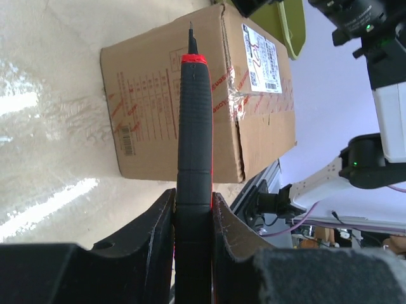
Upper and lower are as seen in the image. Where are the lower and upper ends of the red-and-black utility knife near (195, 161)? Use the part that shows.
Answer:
(195, 303) and (196, 23)
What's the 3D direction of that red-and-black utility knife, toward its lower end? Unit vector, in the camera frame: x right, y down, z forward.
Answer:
[0.00, 0.99, -0.17]
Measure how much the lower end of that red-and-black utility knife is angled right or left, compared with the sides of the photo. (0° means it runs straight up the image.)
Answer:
0 deg.
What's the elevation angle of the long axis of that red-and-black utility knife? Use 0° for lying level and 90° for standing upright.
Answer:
3 deg.
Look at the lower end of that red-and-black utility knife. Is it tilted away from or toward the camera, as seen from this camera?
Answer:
Toward.
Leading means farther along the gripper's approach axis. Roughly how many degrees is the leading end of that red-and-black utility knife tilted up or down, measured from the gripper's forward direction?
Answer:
33 deg up.
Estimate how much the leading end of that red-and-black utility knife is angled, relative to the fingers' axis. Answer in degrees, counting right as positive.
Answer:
0
